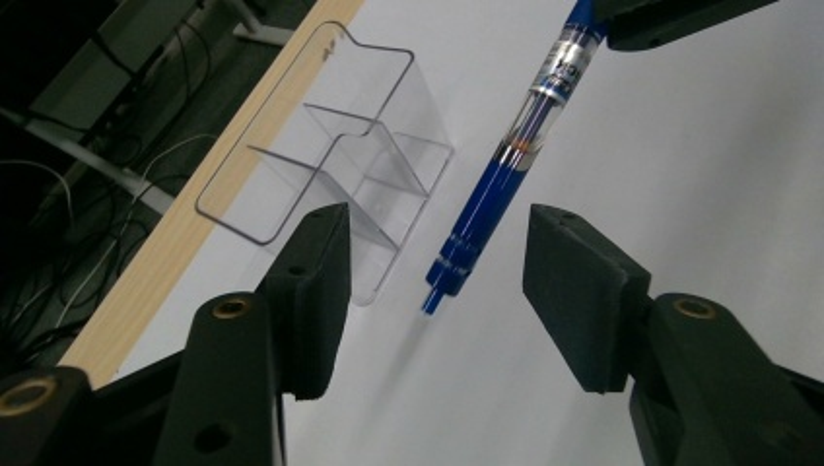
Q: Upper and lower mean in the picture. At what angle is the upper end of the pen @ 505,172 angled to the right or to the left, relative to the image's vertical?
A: 29 degrees to the right
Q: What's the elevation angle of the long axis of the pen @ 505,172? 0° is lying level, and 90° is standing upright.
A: 20 degrees
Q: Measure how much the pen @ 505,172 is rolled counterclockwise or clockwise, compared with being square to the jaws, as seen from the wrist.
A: 27 degrees clockwise
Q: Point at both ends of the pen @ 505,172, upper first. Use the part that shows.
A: 598,3 and 427,313
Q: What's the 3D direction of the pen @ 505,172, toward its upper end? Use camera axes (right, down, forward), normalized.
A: [0.46, -0.87, -0.17]
